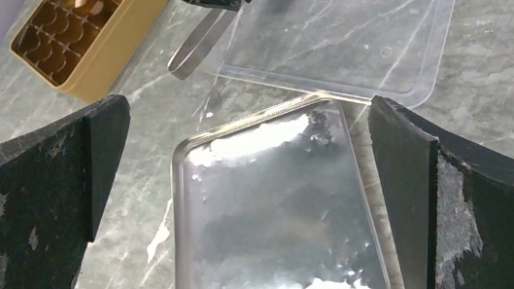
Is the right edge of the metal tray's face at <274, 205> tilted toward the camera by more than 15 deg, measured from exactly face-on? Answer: Yes.
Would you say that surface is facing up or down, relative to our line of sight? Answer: Up.
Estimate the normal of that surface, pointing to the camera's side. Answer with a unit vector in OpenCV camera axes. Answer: [-0.47, -0.29, -0.83]
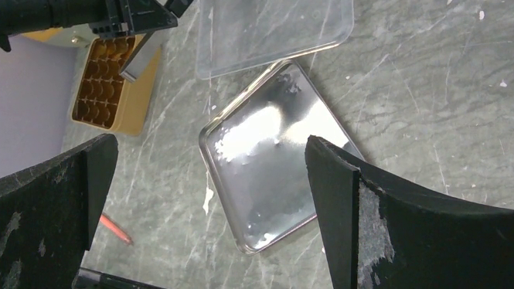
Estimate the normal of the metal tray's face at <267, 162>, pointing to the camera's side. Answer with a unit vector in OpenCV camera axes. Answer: [-0.59, -0.15, -0.80]
